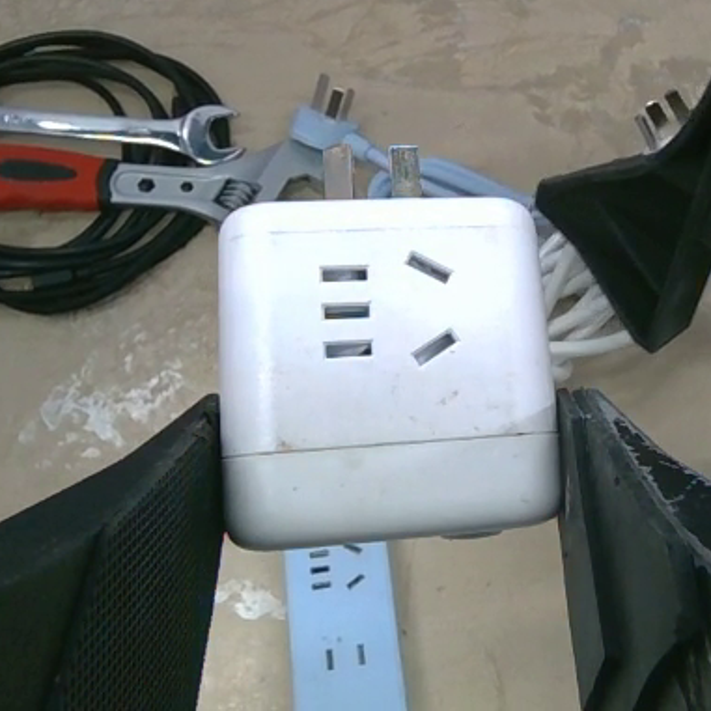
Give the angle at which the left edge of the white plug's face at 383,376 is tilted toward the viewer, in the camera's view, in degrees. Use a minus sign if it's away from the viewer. 3
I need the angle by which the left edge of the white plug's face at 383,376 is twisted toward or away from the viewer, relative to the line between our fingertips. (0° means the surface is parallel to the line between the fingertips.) Toward the viewer by 7°.
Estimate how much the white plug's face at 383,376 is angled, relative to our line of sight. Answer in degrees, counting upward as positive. 7
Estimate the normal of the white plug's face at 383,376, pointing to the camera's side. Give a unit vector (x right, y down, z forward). x=0.02, y=-0.14, z=-0.99
